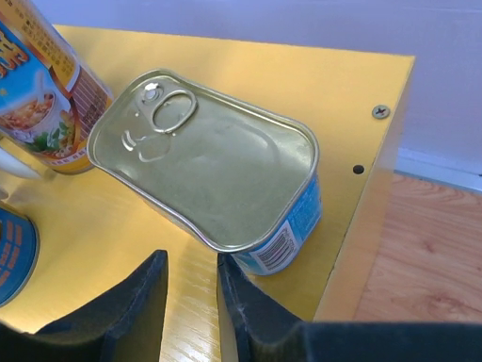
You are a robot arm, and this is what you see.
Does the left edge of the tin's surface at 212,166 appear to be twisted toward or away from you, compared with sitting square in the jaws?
Away.
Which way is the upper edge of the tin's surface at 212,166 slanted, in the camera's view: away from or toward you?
Away.
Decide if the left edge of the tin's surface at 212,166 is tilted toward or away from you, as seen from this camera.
Away.
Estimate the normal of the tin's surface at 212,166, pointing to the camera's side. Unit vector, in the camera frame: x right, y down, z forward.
x=-0.25, y=-0.43, z=-0.87
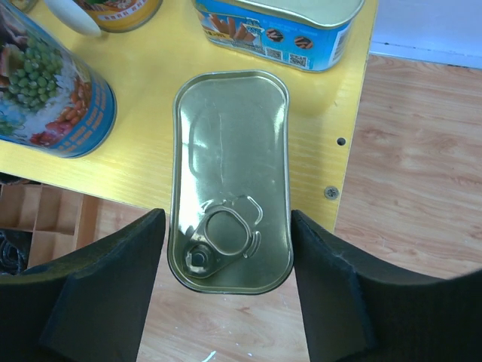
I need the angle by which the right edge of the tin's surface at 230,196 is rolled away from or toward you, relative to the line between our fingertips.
4° toward.
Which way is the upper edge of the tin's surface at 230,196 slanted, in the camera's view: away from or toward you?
Away.
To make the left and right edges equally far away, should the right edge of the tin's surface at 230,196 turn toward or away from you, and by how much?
Turn it 5° away from me.
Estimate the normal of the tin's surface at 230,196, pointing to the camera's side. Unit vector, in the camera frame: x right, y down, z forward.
x=-0.05, y=-0.23, z=-0.97
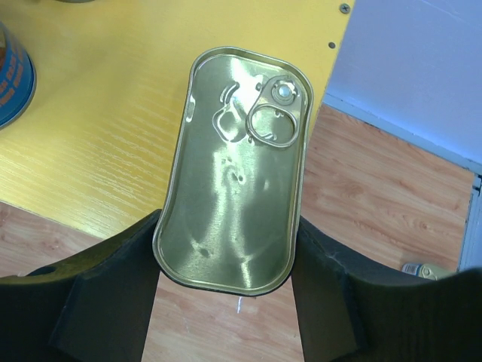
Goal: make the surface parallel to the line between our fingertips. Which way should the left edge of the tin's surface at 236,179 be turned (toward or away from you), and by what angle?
Turn it 4° away from me.
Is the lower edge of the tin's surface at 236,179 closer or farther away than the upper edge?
Closer.
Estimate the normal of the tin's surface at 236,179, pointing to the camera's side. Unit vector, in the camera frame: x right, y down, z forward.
x=0.07, y=-0.24, z=-0.97
